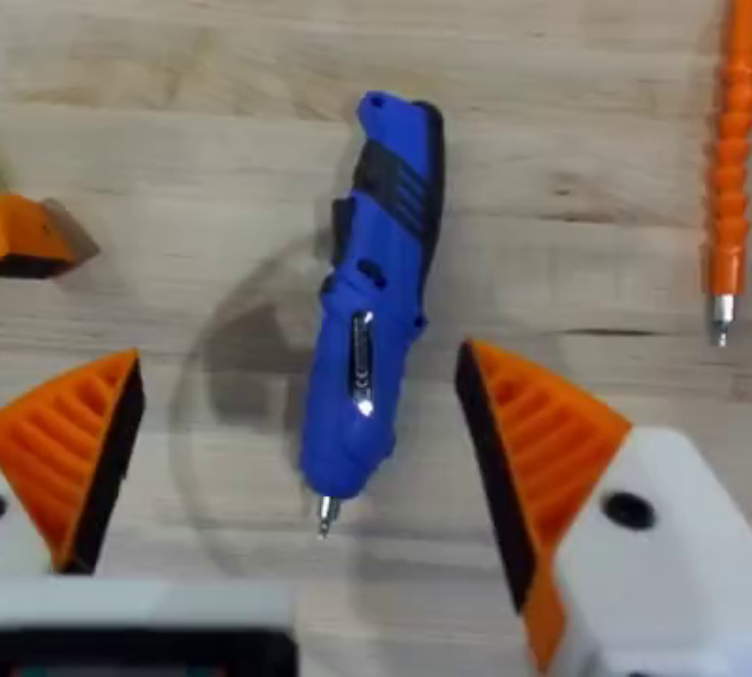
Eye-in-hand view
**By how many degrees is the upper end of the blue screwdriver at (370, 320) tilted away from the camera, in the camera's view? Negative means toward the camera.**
1

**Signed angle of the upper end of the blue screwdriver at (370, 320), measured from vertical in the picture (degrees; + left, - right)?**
-11

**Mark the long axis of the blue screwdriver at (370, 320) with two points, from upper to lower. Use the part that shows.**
(413, 96) and (327, 538)

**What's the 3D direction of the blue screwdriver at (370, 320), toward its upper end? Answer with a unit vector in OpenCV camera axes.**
(0.19, -0.98, -0.01)

